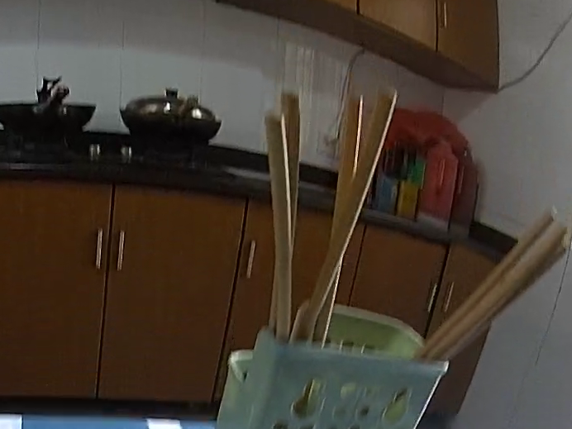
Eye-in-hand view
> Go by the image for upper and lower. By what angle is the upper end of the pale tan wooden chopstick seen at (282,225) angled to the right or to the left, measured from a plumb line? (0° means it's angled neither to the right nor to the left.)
11 degrees to the left
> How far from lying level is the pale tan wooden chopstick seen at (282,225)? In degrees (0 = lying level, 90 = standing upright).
59 degrees
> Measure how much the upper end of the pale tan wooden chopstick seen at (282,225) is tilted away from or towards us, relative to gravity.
30 degrees towards us
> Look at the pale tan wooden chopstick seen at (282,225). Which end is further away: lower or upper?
the lower end
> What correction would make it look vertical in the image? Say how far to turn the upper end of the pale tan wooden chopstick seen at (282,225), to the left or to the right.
turn it 2 degrees to the right
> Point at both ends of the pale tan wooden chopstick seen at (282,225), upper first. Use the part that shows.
(274,113) and (281,339)
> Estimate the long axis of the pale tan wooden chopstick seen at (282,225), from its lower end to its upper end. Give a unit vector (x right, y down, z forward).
(0.01, -0.83, -0.56)
